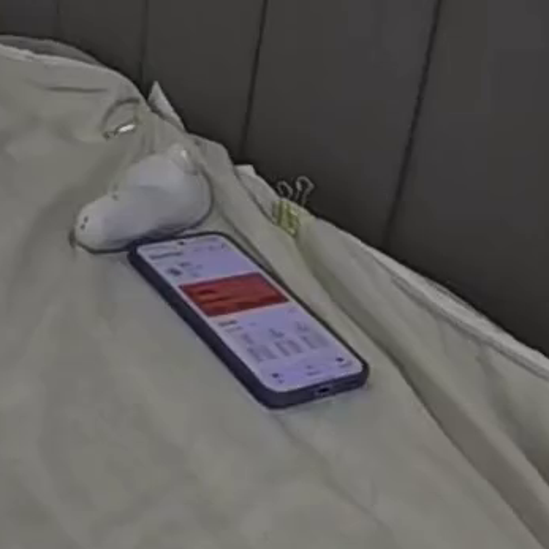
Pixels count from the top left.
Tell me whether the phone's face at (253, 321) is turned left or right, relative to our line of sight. Right.
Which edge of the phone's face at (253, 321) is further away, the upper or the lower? The upper edge.
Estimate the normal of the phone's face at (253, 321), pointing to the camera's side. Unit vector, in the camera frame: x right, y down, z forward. [0.23, -0.85, -0.47]
